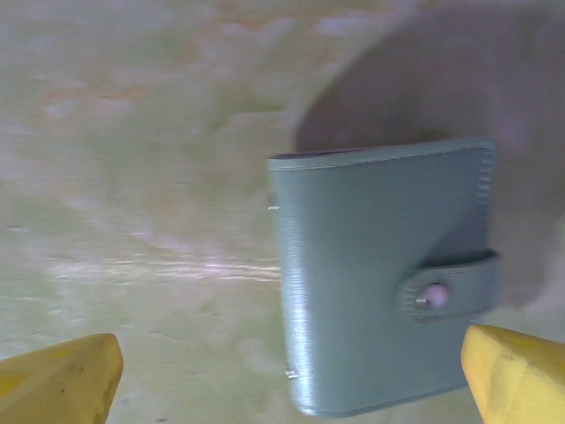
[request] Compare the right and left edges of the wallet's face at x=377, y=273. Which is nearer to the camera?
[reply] The left edge.
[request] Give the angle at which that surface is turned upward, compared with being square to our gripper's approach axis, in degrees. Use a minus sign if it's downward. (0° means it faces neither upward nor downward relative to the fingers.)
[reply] 7
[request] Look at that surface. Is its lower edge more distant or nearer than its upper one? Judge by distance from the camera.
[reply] More distant.
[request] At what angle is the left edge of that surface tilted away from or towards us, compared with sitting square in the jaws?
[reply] 5 degrees towards us.
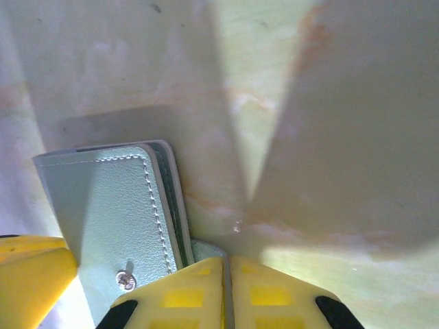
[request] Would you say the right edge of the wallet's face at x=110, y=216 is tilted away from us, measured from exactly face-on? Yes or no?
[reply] No.
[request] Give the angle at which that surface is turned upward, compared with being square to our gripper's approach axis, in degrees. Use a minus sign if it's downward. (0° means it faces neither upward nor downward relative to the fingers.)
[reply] 6
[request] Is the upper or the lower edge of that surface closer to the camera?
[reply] The upper edge.
